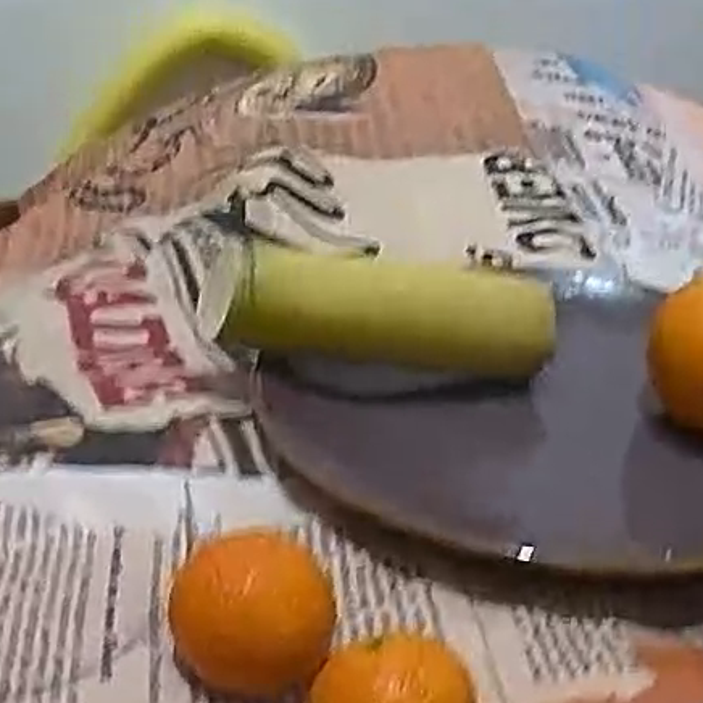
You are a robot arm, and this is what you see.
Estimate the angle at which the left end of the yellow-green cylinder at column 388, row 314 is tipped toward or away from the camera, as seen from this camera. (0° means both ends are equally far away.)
toward by 10 deg
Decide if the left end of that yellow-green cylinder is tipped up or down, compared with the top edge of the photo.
up
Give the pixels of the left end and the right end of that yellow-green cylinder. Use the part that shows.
column 221, row 295 and column 555, row 342
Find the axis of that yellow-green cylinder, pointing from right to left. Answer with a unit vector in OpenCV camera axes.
(-0.98, -0.14, -0.13)
